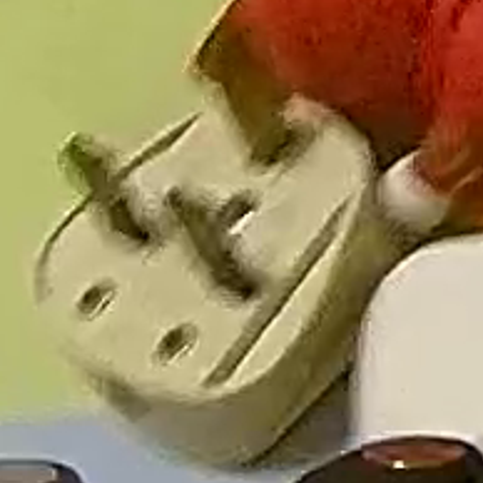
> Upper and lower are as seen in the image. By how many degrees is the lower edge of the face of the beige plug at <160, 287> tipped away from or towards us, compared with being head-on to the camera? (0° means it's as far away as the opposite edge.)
towards by 38°
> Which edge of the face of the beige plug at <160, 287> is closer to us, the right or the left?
right
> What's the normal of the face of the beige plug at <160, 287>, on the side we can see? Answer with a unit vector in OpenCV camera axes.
(-0.37, -0.58, -0.73)
